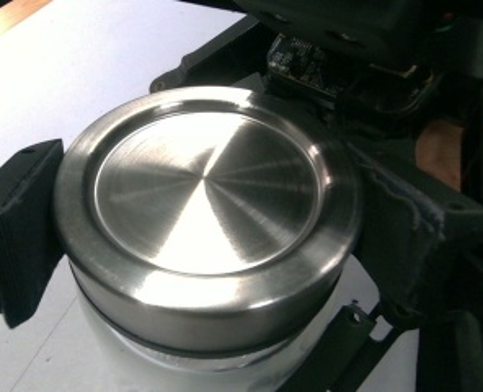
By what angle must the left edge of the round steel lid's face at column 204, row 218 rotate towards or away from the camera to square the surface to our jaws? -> Turn it 2° towards the camera.
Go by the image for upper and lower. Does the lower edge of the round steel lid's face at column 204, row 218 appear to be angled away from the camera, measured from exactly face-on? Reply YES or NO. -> NO
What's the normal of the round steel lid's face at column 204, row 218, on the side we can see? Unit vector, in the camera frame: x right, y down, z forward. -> (0.10, -0.59, -0.80)
